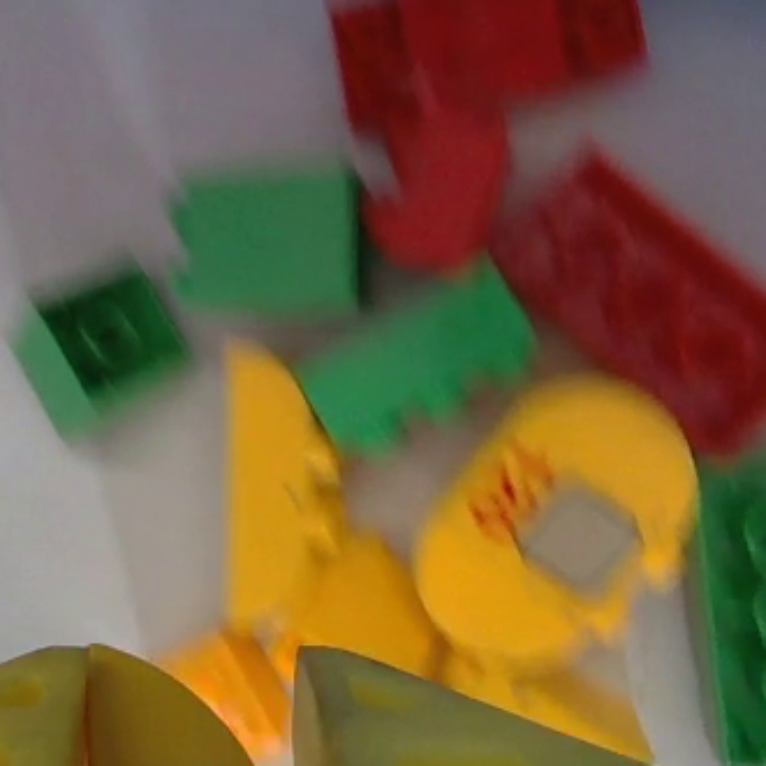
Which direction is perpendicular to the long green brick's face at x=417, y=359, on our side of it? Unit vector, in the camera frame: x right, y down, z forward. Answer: (-0.10, 0.07, -0.99)
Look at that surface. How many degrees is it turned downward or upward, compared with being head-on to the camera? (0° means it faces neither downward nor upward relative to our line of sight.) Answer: 2° down.
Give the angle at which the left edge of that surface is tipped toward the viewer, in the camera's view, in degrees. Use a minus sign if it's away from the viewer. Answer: -3
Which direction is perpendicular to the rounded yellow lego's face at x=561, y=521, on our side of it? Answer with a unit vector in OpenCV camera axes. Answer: (-0.10, 0.06, -0.99)
